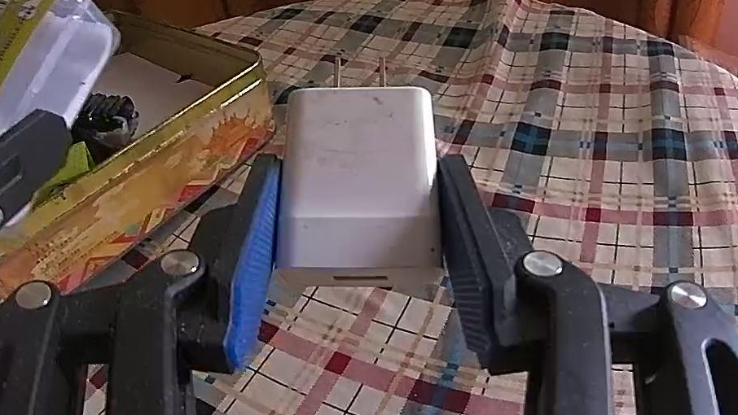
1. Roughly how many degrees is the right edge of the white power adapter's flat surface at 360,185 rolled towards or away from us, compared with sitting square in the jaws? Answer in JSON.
{"direction": "away", "degrees": 1}
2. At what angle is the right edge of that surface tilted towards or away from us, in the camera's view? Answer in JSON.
{"direction": "away", "degrees": 1}
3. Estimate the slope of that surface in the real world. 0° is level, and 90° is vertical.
27 degrees.
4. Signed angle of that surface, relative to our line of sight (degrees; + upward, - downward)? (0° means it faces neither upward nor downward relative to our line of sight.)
21
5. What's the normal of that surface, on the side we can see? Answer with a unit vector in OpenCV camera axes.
(0.04, -0.32, -0.95)
